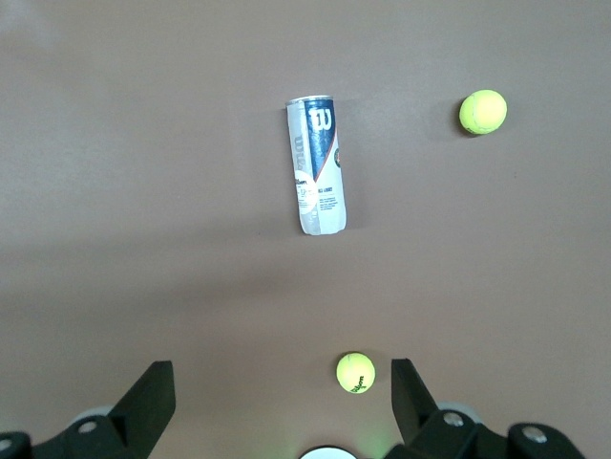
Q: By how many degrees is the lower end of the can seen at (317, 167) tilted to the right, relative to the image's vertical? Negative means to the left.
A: 6
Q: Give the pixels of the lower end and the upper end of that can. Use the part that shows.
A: (323, 234) and (310, 96)
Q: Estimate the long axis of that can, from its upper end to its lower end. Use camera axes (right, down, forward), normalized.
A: (0.11, 0.98, 0.19)
